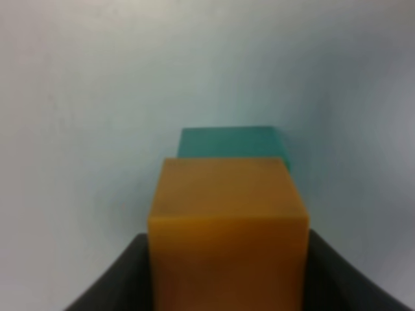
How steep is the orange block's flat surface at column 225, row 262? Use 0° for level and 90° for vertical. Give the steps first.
Normal (right, down, forward): [0.03, 0.32, -0.95]
Up: [0.04, 0.36, -0.93]
Result: 2°.
